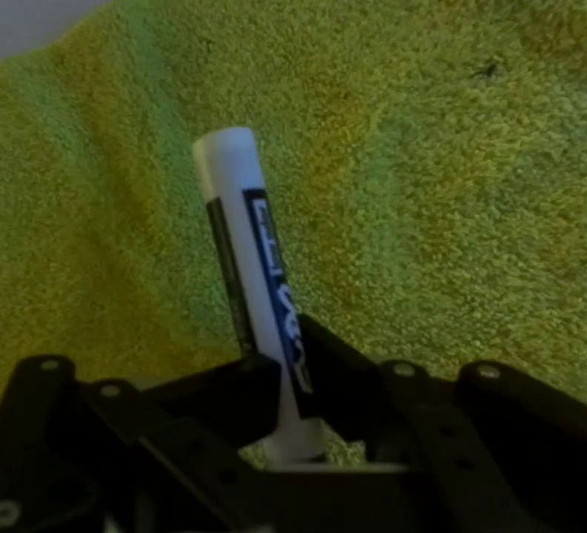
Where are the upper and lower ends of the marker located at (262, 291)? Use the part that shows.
(215, 131) and (312, 461)
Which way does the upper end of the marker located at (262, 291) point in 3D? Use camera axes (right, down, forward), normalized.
(-0.28, -0.96, 0.02)
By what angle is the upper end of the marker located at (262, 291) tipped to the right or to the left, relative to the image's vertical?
16 deg left
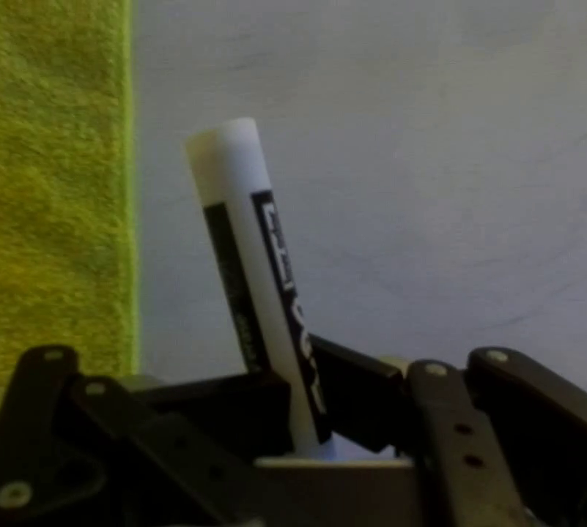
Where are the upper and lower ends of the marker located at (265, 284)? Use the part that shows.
(215, 125) and (317, 452)
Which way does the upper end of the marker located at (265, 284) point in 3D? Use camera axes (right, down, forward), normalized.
(-0.29, -0.95, -0.12)
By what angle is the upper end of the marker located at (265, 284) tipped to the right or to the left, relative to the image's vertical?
17 deg left
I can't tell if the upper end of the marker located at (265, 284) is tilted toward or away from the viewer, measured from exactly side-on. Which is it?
toward
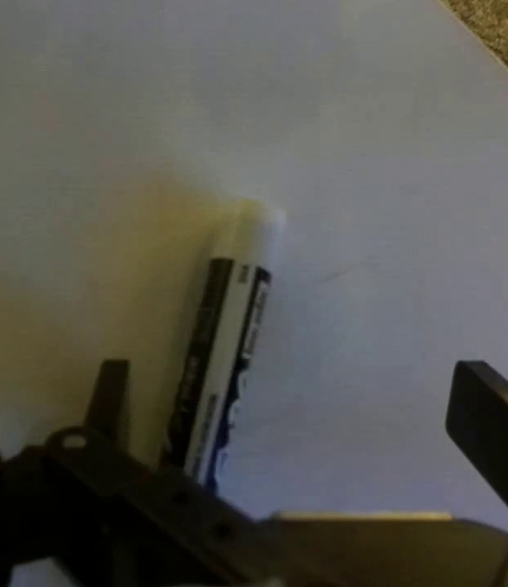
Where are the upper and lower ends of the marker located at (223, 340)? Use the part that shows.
(258, 201) and (187, 483)
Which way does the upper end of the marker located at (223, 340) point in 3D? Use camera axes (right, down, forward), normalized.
(0.23, -0.95, 0.21)
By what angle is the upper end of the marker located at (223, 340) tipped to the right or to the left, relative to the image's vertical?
14 deg right
